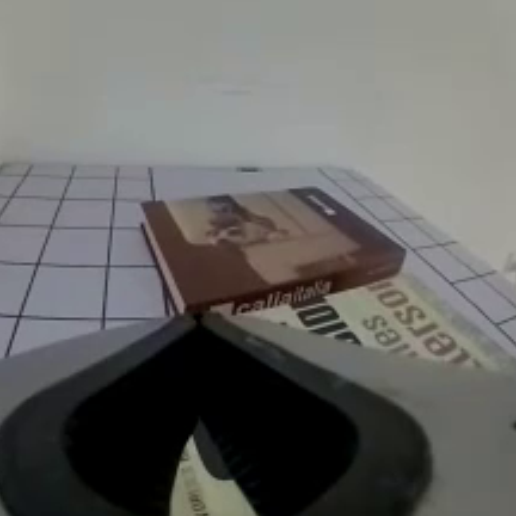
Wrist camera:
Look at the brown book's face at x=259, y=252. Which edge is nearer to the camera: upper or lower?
lower
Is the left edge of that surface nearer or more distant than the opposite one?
nearer
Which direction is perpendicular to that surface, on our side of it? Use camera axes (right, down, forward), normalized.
[0.17, -0.79, -0.59]
